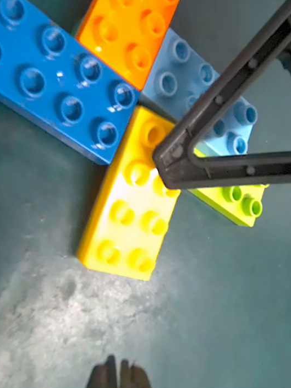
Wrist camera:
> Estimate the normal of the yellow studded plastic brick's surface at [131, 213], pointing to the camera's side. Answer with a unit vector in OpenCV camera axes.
x=0.47, y=0.16, z=-0.87
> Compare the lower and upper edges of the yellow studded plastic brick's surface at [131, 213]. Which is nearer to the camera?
Upper
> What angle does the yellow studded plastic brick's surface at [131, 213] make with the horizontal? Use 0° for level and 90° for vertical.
10°
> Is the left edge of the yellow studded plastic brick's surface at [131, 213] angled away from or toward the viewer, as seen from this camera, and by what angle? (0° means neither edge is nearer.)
26° toward
